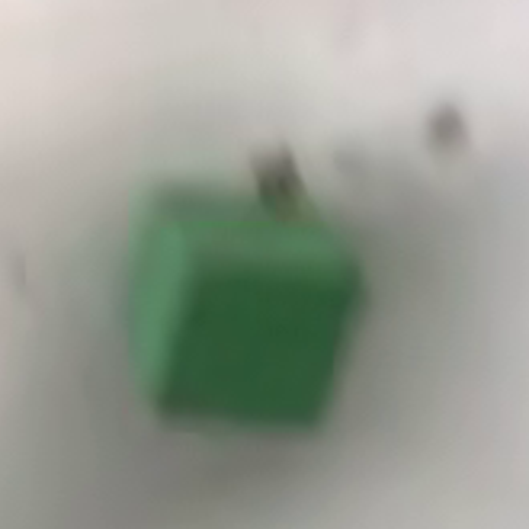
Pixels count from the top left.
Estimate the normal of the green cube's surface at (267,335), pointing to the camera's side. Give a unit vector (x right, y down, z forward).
x=0.18, y=0.49, z=-0.85
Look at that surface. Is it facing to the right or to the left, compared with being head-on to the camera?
to the right
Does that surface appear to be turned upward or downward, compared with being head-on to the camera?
downward
